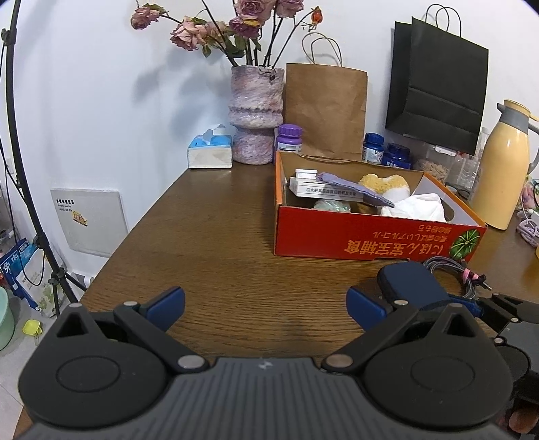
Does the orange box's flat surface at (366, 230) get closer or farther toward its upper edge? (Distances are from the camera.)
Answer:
Closer
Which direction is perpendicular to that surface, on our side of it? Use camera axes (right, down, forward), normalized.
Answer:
x=-0.03, y=0.55, z=-0.83
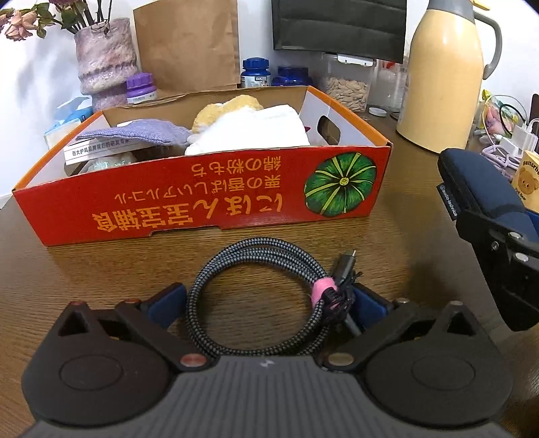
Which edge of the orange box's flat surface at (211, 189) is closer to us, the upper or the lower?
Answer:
The upper edge
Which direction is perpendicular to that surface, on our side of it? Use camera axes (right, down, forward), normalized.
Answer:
x=0.15, y=0.68, z=-0.72
